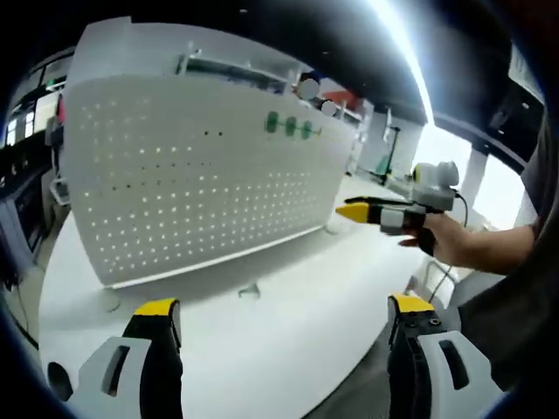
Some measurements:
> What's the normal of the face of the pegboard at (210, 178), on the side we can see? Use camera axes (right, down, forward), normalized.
x=0.64, y=0.44, z=-0.63
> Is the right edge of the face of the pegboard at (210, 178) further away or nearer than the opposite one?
Further away
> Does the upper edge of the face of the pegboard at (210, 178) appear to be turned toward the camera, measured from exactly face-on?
Yes
